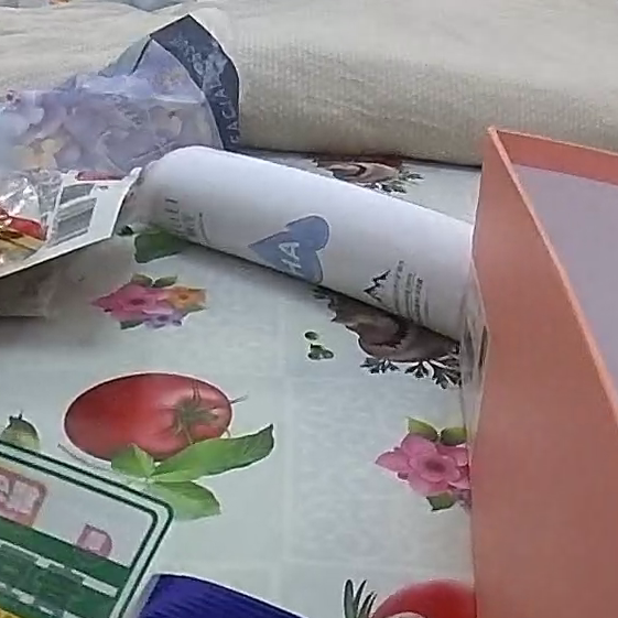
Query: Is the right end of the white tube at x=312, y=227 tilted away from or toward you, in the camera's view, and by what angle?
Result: toward me by 33°
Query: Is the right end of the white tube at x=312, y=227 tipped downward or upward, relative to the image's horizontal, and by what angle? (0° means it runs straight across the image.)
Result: downward by 19°
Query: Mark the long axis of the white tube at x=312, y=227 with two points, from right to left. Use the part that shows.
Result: x=478, y=292 and x=141, y=176
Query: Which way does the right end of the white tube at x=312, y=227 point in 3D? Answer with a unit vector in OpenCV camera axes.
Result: x=0.80, y=0.34, z=-0.49
